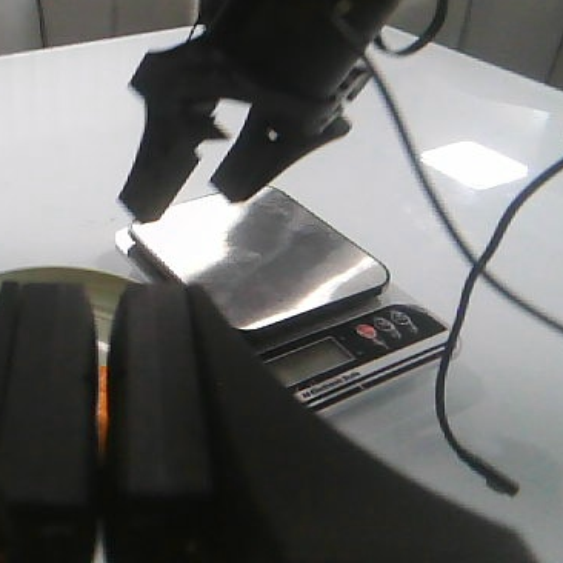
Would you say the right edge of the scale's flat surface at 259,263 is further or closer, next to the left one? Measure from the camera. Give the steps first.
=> Normal (right, down, forward): x=0.16, y=-0.79, z=-0.59
Result: further
